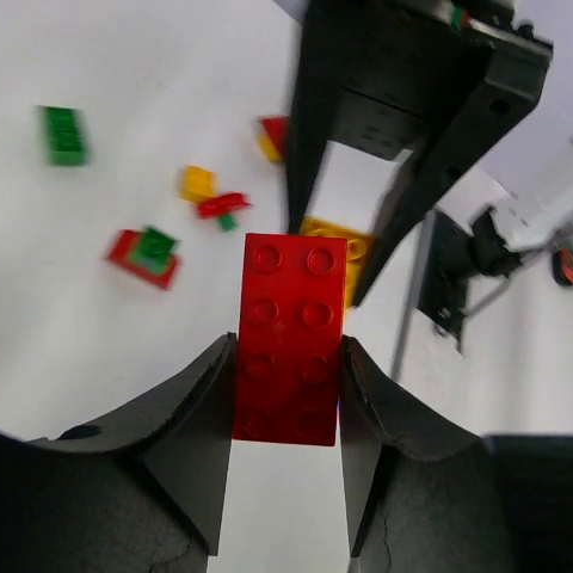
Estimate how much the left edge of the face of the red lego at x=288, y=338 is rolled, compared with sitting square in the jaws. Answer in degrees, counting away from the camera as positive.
-3
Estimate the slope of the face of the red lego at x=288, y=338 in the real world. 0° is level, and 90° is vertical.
37°.
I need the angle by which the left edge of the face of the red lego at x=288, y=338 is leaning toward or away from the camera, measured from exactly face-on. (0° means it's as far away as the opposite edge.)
1° toward the camera.
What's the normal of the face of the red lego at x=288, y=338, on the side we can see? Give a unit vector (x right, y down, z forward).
[0.01, -0.10, -1.00]
